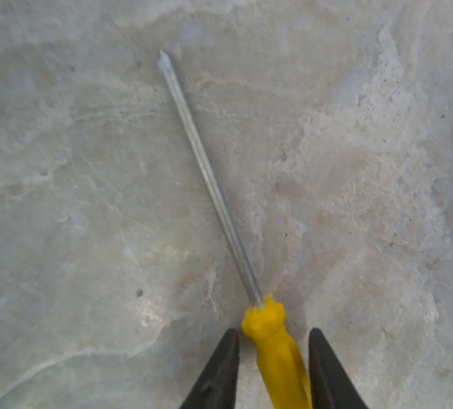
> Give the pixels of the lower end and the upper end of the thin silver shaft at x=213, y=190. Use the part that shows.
x=259, y=308 and x=160, y=50
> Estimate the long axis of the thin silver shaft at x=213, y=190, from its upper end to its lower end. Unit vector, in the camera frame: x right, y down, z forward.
[0.37, 0.93, 0.05]
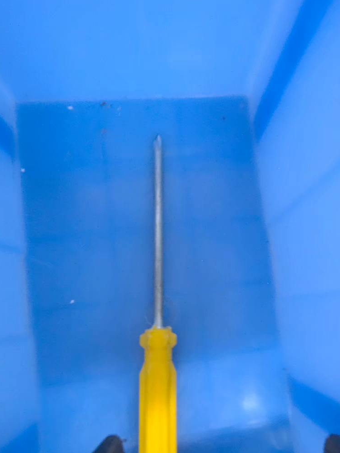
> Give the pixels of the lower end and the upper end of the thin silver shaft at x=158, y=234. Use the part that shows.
x=158, y=328 and x=158, y=135
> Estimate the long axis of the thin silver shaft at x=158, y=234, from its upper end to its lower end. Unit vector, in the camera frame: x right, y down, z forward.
[-0.01, 0.98, -0.22]
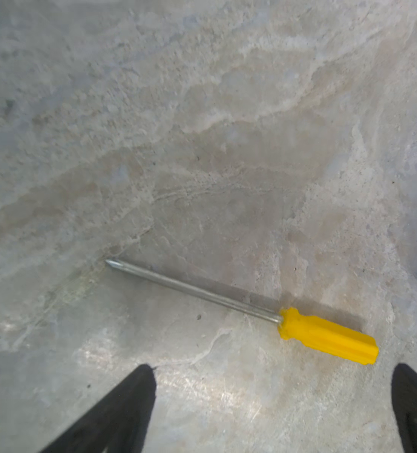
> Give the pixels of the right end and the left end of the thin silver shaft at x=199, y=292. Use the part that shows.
x=282, y=320 and x=105, y=260
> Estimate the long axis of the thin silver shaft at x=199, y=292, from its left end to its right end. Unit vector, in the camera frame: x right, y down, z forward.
[0.92, 0.39, 0.10]
